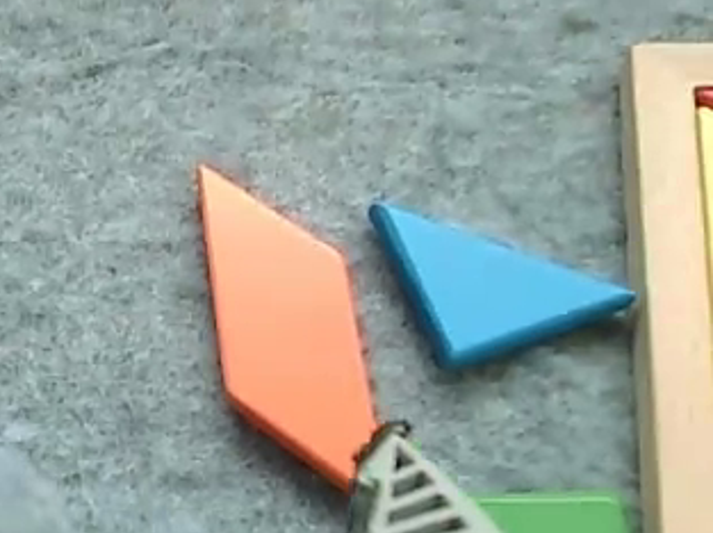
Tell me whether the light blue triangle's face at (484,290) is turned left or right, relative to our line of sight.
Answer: Right
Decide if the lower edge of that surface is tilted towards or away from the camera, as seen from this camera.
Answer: Towards
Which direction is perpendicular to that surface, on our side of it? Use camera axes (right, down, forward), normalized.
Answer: (0.10, -0.39, -0.92)
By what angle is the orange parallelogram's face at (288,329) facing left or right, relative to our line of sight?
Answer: 4° right
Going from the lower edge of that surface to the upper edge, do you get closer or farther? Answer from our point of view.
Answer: Farther
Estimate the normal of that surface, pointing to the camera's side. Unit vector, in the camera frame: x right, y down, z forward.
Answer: (0.12, -0.39, -0.91)
